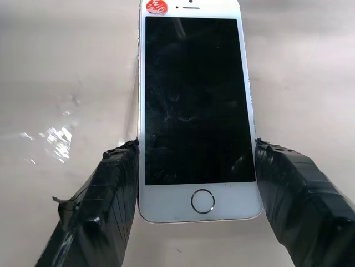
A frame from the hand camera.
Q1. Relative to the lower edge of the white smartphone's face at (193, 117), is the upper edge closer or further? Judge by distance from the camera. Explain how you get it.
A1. Normal (right, down, forward): (0.07, -0.24, -0.97)
Result: Further

